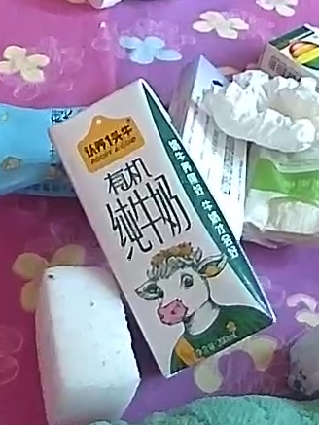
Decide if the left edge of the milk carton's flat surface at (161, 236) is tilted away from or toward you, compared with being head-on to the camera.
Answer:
away from me
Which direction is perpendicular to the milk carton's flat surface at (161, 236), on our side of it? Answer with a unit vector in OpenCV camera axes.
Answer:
(-0.16, -0.14, -0.98)
